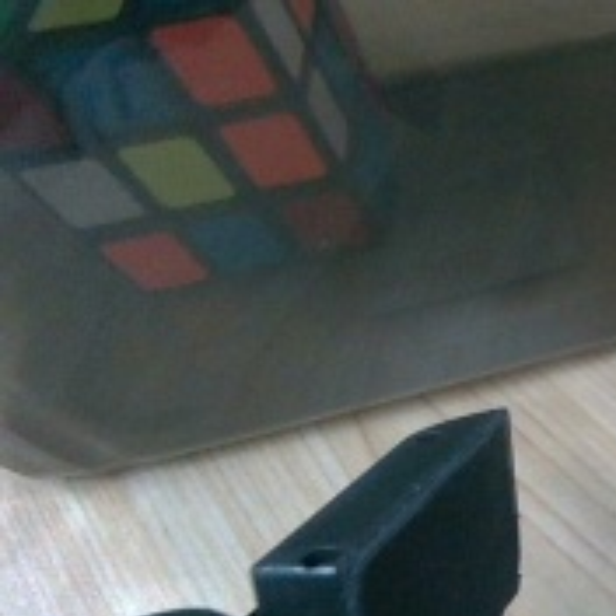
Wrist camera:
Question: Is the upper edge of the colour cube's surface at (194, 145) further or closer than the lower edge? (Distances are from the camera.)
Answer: closer

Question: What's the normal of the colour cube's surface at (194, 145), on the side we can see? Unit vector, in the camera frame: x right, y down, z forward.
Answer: [0.01, 0.73, -0.68]

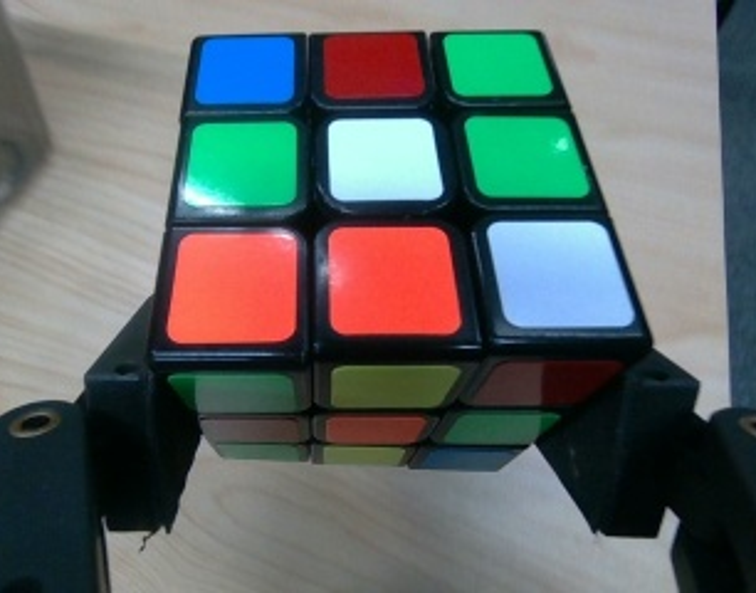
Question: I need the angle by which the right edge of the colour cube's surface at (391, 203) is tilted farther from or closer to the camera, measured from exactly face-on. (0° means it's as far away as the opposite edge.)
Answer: 6 degrees farther

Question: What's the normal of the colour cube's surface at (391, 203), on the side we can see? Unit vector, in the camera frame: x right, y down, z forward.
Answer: [0.07, -0.46, -0.89]

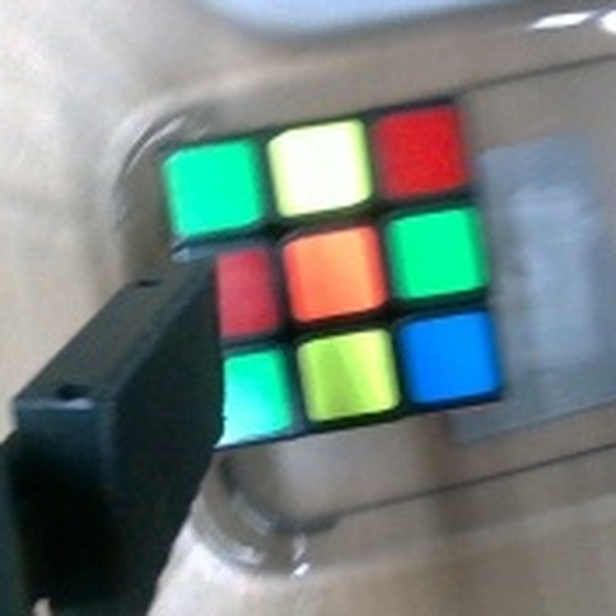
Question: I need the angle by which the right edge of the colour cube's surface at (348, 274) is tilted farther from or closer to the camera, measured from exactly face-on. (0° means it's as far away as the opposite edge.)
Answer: 0 degrees

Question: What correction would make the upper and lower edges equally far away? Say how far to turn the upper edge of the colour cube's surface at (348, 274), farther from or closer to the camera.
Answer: turn it 1 degree farther from the camera

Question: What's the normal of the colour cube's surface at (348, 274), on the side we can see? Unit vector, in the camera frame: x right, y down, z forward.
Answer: [-0.06, 0.06, -1.00]

